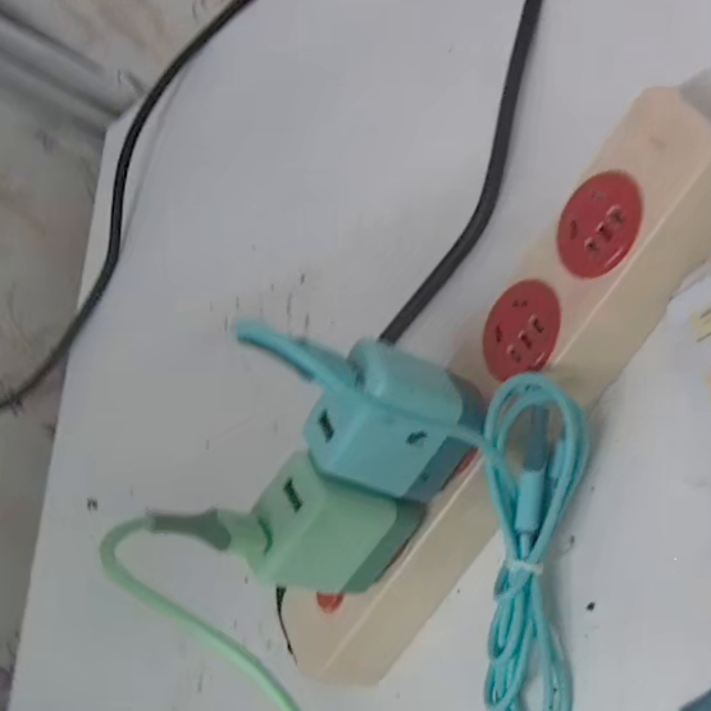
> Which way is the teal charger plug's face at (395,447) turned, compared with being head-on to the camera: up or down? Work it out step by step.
Normal (right, down, forward): (0.20, 0.58, -0.79)
Result: down
